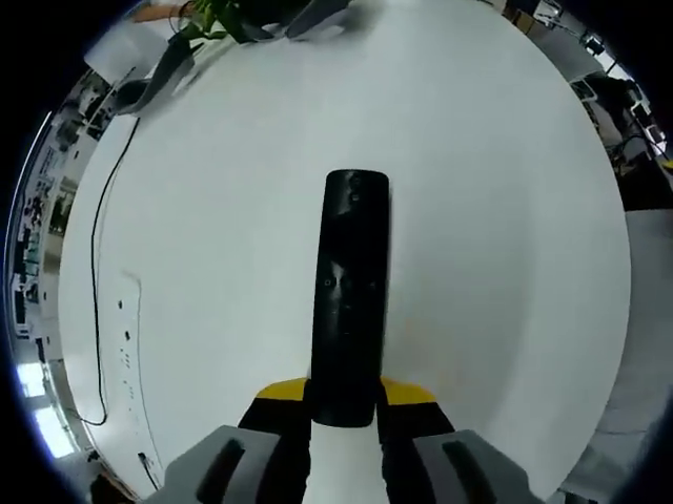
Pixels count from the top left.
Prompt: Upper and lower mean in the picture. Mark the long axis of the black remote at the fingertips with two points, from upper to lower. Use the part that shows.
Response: (358, 169) and (340, 427)

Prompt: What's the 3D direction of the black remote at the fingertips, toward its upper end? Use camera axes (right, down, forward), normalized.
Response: [0.08, -0.98, 0.16]

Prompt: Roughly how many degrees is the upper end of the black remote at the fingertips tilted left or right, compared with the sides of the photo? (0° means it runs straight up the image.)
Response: right by 4°

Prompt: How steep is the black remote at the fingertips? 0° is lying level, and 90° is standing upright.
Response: 1°

